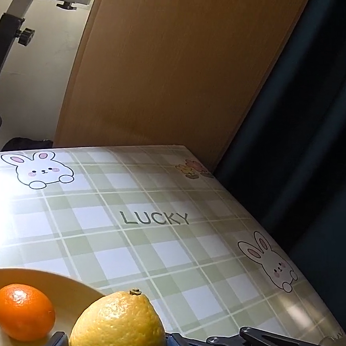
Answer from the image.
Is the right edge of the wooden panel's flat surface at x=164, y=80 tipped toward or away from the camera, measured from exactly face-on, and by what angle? 7 degrees away from the camera.
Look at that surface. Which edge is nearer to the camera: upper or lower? The upper edge.
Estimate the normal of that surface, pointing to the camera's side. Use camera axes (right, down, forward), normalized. [0.12, 0.53, -0.84]
